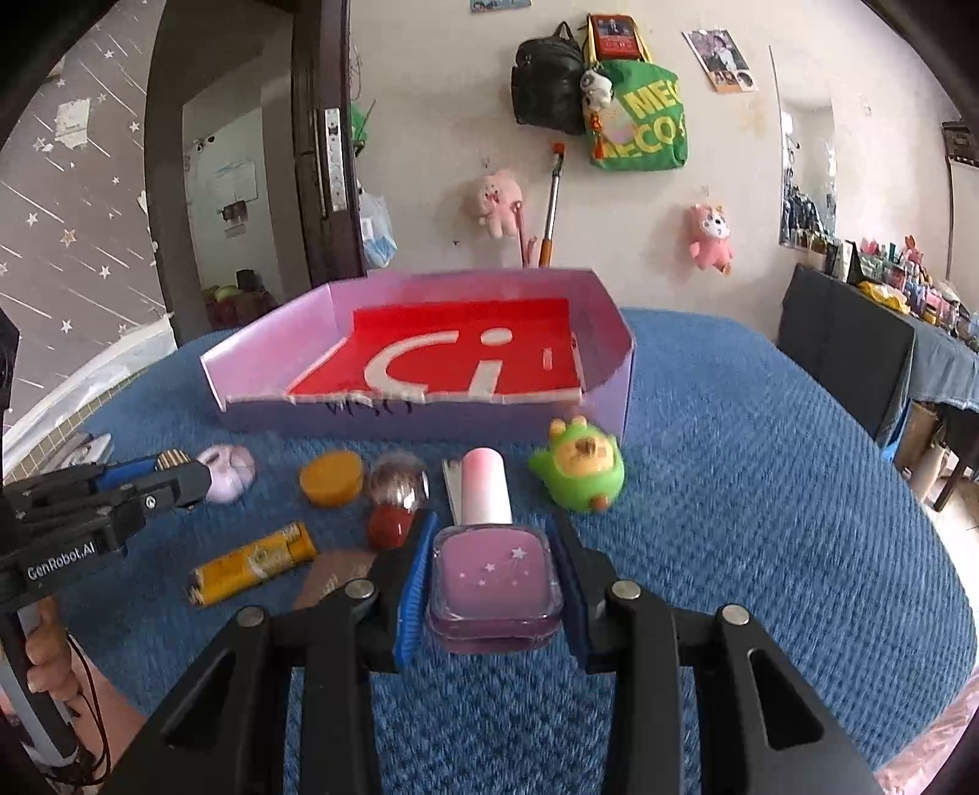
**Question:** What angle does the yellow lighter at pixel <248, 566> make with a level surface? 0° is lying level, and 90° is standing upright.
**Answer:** 1°.

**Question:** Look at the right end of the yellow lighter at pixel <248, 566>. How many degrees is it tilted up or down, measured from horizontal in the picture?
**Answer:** Up by 25°.

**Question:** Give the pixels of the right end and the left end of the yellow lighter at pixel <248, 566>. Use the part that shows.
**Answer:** <310, 536> and <186, 594>

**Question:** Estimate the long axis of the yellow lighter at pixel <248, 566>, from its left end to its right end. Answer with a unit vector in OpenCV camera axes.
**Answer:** x=0.81, y=-0.34, z=0.48

